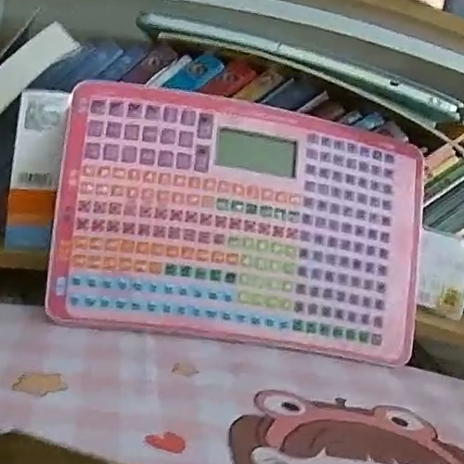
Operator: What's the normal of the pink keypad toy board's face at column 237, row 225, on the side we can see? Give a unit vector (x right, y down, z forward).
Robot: (0.25, -0.22, -0.94)
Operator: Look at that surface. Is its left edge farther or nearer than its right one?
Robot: nearer
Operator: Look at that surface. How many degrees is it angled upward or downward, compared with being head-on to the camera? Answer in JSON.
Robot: {"direction": "up", "degrees": 14}
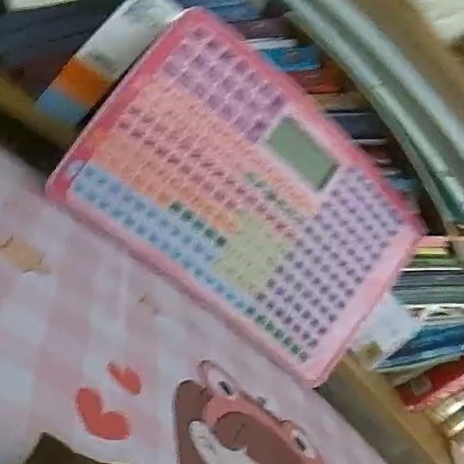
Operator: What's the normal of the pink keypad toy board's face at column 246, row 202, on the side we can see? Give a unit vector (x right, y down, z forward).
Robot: (0.44, 0.06, -0.90)
